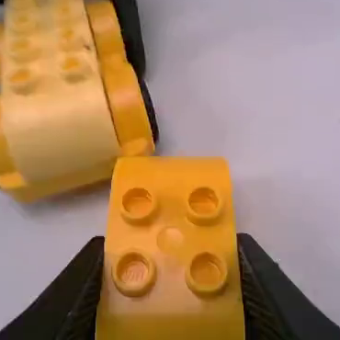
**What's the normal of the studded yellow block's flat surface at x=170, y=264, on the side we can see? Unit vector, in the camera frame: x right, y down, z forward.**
x=-0.01, y=-0.48, z=-0.88

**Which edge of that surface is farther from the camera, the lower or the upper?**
Upper.

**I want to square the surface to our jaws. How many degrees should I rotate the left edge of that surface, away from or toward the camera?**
Turn it away from the camera by 1°.

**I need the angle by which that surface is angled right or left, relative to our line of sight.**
0°.

